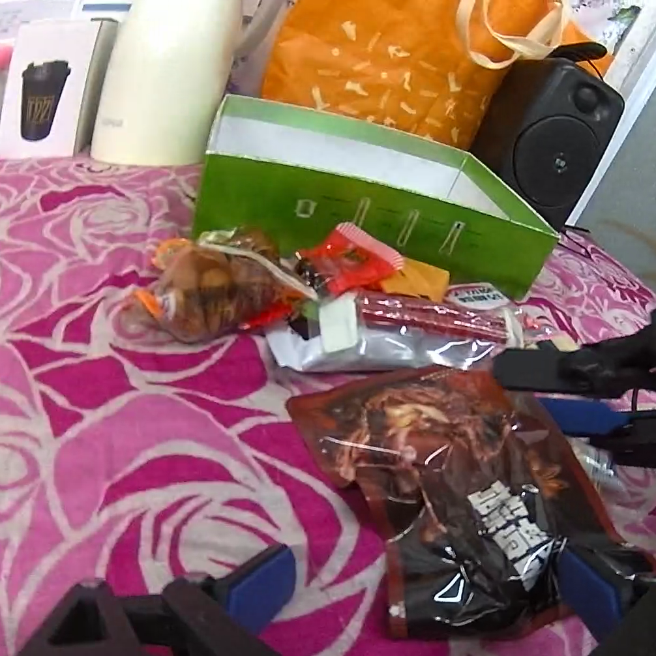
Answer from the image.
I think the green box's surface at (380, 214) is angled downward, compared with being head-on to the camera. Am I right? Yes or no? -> Yes
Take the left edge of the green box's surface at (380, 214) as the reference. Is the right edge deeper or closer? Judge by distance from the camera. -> Deeper
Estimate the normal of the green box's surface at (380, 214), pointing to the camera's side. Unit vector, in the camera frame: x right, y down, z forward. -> [0.16, 0.60, -0.79]
